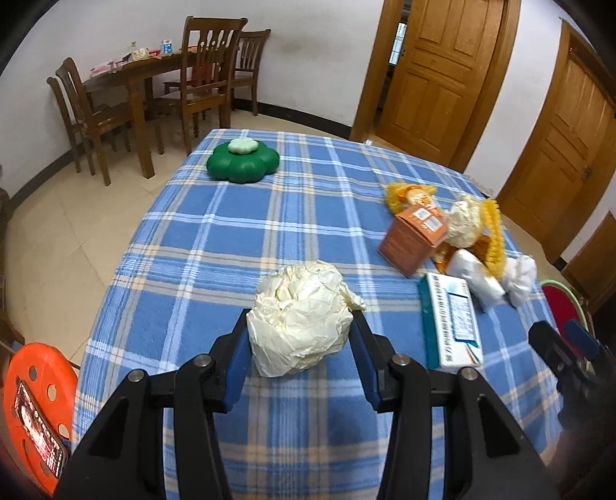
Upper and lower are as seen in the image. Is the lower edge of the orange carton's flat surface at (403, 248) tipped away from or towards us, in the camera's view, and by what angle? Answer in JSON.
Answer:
{"direction": "away", "degrees": 27}
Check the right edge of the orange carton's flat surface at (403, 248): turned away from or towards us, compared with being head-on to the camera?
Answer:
towards
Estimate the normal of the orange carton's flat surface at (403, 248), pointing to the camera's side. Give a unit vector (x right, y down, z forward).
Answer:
(-0.75, 0.40, -0.53)
